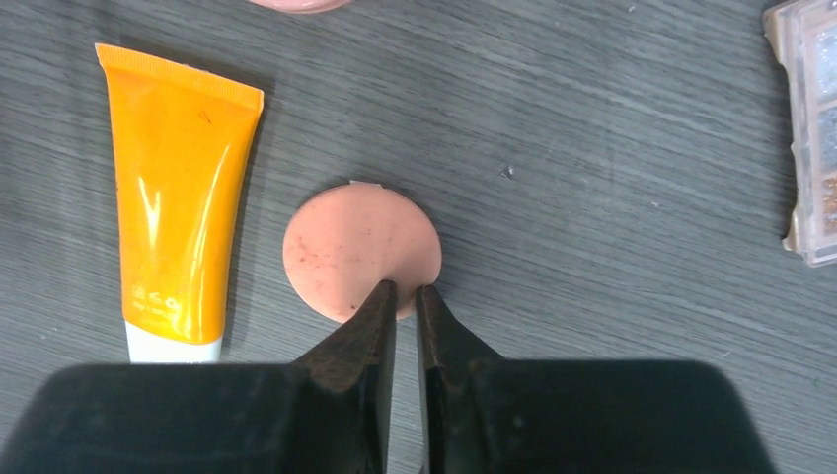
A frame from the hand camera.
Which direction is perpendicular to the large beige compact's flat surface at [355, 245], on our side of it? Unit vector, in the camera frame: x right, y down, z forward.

x=-0.07, y=0.37, z=-0.93

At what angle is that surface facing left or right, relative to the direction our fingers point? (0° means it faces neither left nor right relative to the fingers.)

5 degrees left

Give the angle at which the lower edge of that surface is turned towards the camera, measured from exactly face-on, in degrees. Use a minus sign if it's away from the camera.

-23

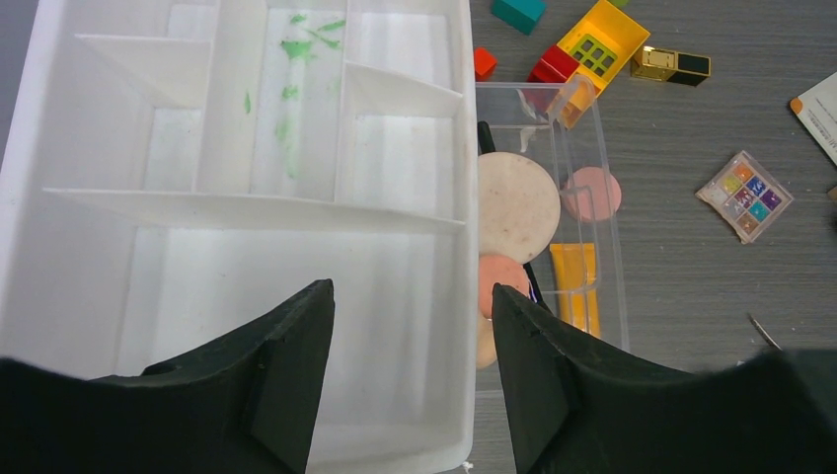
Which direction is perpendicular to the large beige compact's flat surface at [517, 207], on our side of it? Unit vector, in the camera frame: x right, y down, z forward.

x=-0.11, y=-0.17, z=-0.98

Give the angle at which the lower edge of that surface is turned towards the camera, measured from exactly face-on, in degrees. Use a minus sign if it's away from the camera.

14

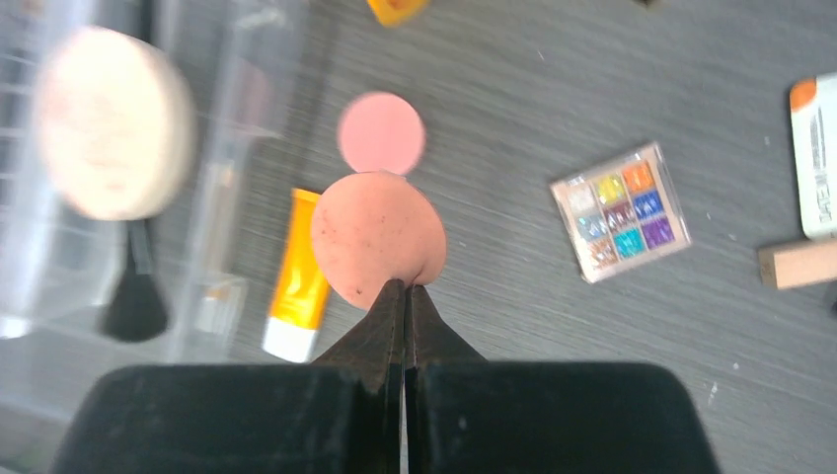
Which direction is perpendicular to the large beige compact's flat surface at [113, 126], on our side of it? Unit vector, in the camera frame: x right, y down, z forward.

x=-0.21, y=0.12, z=-0.97

